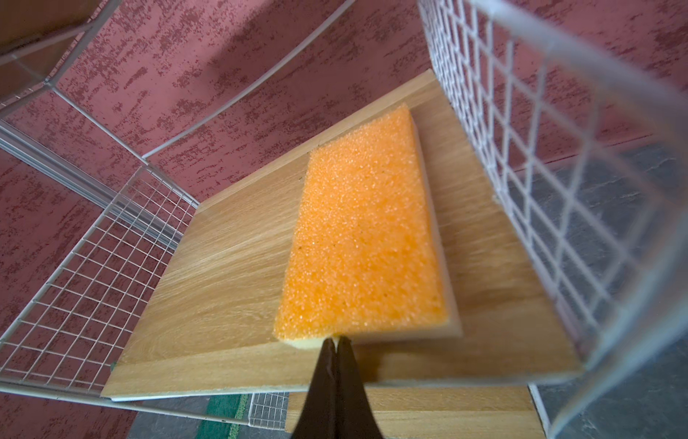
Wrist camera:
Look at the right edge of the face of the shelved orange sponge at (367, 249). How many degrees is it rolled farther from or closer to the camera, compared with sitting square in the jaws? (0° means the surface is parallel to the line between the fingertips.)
32° closer
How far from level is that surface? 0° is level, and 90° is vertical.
3°
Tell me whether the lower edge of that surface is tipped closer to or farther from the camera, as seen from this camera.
Closer
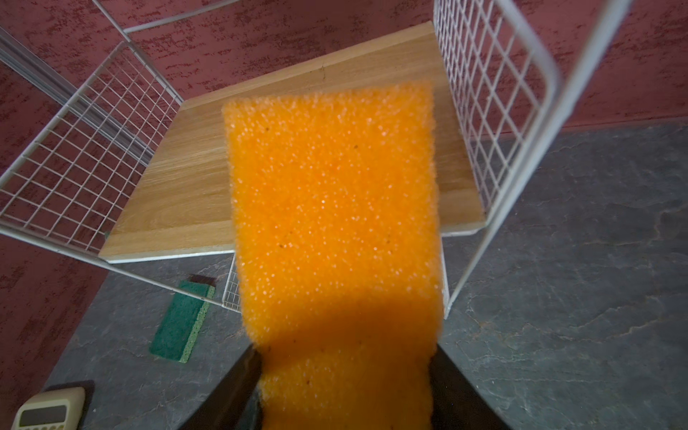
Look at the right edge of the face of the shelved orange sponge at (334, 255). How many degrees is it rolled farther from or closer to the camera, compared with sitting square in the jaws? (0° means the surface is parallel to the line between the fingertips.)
5° closer
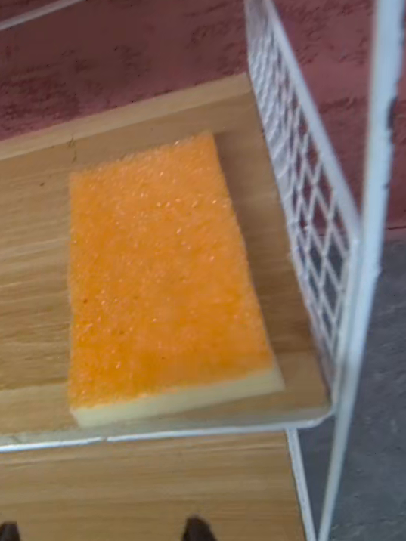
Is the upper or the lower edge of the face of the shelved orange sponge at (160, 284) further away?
Upper
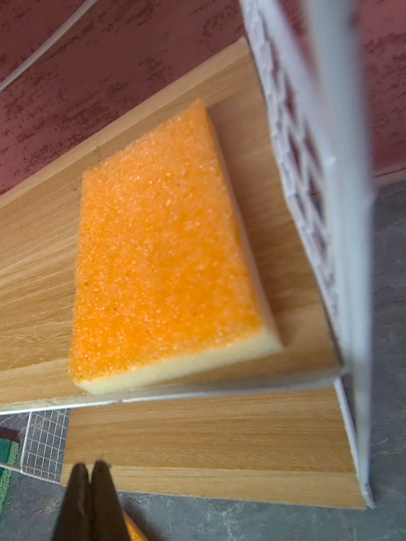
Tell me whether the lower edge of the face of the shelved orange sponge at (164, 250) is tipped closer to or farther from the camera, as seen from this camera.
Closer
